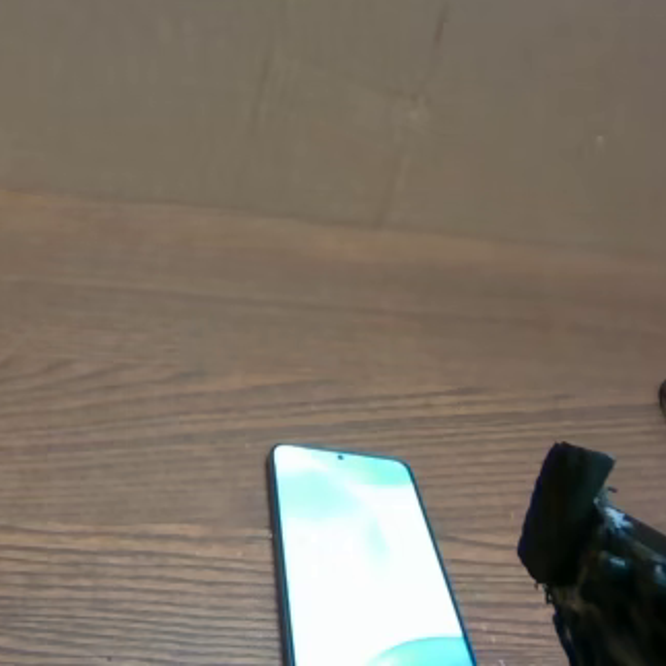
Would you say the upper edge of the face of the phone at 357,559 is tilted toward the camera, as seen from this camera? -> No
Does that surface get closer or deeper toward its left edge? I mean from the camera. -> Closer
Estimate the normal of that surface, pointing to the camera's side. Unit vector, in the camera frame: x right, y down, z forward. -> x=0.25, y=-0.82, z=-0.52
